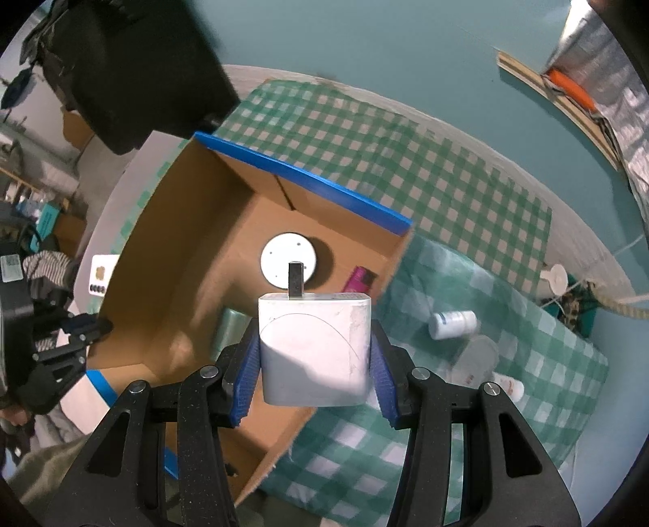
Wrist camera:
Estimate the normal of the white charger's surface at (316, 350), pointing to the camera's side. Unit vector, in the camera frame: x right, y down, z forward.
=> (0.04, -0.01, -1.00)
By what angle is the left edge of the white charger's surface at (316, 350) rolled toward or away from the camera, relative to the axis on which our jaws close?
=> 0 degrees
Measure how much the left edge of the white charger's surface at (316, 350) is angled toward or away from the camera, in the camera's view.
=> toward by 1 degree
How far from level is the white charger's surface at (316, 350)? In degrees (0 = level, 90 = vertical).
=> 13 degrees
